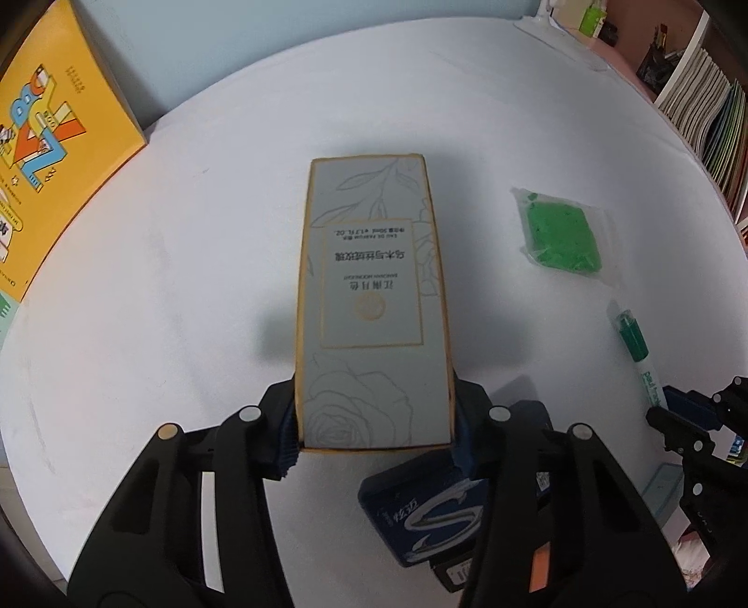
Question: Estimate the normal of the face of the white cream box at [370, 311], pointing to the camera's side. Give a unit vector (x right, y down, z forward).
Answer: x=-0.02, y=-0.25, z=-0.97

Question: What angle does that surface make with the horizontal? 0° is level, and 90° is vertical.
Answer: 1 degree

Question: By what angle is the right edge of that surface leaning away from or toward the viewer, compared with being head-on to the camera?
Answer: Toward by 2 degrees

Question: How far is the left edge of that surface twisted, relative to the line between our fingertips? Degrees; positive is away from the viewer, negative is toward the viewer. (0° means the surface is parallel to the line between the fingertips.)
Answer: 2

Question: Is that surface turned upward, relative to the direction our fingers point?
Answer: Yes

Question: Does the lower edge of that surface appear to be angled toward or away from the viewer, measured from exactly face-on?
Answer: Toward

